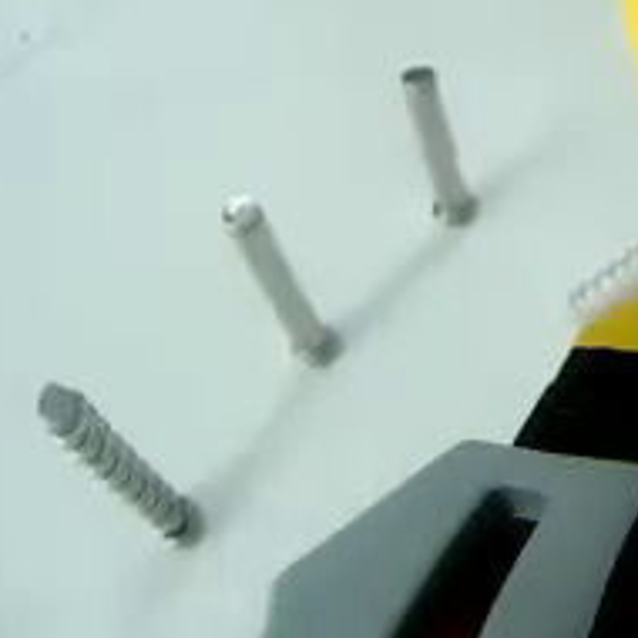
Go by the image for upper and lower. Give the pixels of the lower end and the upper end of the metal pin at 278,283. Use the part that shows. 327,364 and 234,199
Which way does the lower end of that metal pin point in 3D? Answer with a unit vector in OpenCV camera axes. (0.34, 0.61, 0.71)
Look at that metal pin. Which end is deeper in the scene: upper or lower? Lower
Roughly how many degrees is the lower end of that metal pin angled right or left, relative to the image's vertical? Right by 29 degrees
